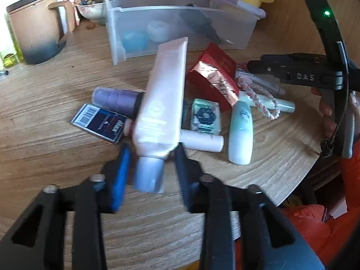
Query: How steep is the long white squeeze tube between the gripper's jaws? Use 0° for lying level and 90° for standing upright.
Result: 14 degrees
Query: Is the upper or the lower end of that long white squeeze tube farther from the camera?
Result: The upper end
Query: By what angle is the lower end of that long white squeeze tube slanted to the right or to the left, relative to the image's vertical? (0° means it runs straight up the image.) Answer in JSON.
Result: {"direction": "left", "degrees": 11}
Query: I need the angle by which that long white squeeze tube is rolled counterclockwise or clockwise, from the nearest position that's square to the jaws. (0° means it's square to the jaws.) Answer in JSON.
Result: {"direction": "CW", "degrees": 15}
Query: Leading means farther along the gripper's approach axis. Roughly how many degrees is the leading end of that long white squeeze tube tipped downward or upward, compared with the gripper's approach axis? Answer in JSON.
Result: {"direction": "up", "degrees": 49}
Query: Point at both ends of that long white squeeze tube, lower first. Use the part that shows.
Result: (x=144, y=191) and (x=174, y=35)
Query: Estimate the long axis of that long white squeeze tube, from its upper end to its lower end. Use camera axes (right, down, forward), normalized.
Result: x=-0.13, y=0.95, z=-0.30
